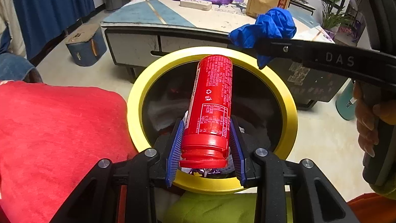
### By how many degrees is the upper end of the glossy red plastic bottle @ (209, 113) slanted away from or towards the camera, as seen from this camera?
Away from the camera by 24°.

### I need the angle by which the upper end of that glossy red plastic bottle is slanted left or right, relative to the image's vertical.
Right by 8°.

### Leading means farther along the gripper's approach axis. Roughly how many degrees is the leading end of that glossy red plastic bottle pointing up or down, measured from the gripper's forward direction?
Up by 44°.

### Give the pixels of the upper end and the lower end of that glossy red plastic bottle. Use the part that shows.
(217, 54) and (201, 171)

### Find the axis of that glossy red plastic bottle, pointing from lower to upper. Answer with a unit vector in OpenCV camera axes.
x=0.15, y=-0.92, z=0.35

